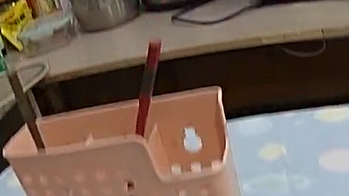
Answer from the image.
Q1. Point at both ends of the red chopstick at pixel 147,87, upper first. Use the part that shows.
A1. 156,39 and 139,136

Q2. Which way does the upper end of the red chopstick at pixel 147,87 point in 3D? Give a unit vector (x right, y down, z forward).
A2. (0.17, -0.78, -0.61)

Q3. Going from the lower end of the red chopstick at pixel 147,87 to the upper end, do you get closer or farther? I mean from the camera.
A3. closer

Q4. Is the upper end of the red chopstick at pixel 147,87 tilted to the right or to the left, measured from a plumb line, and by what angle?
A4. 23° to the right

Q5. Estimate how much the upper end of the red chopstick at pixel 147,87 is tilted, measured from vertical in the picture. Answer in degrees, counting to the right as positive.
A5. 10

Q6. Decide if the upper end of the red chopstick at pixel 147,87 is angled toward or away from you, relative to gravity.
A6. toward me

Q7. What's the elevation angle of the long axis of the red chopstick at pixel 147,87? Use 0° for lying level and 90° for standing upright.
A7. 61°

